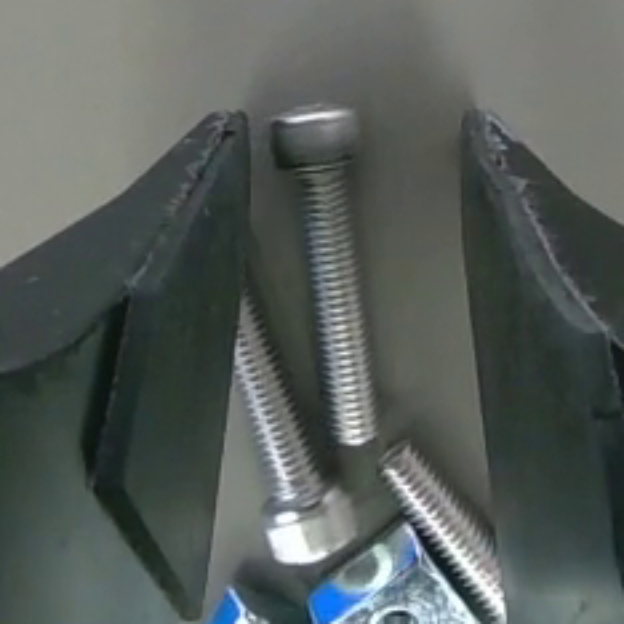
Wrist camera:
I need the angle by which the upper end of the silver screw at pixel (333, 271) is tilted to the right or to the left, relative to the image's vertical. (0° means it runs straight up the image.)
Left by 8°

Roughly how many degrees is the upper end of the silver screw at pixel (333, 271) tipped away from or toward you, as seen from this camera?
Toward by 12°

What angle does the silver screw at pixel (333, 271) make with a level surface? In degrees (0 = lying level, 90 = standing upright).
0°

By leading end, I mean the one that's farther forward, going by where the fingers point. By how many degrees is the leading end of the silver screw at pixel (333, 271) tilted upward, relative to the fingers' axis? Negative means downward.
38

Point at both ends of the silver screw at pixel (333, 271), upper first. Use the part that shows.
(311, 107) and (357, 447)

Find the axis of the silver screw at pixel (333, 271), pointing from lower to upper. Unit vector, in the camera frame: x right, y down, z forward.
(-0.14, -0.96, -0.23)

